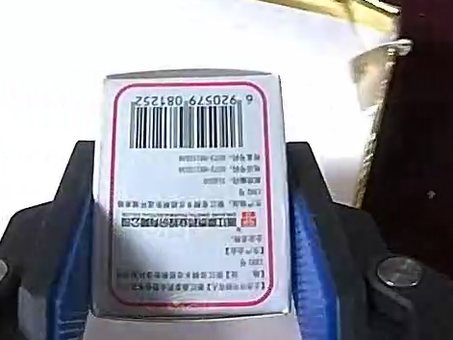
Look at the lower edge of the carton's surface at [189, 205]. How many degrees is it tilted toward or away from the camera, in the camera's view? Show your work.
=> Normal (right, down, forward): x=0.00, y=-0.19, z=-0.98
Result: toward the camera by 7°
